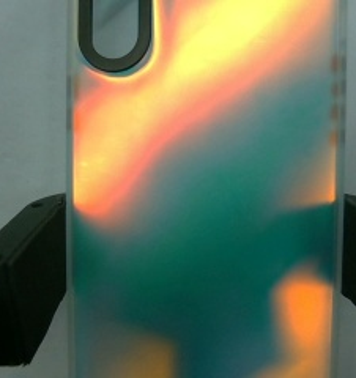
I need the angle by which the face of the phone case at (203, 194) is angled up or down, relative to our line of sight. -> Down by 4 degrees
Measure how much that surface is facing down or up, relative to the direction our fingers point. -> Up by 15 degrees
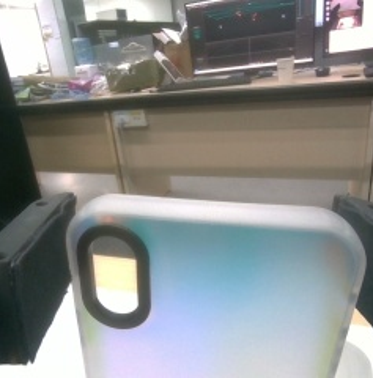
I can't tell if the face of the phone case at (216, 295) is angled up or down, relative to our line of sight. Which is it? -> Down
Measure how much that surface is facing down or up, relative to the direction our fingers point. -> 0 degrees
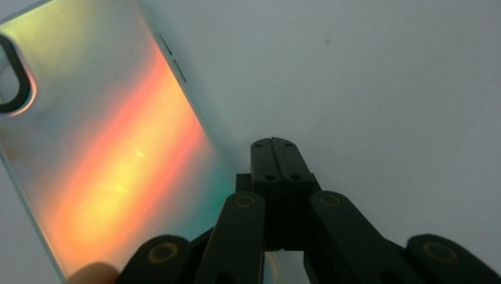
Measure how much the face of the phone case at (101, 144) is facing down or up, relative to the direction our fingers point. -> Up by 22 degrees
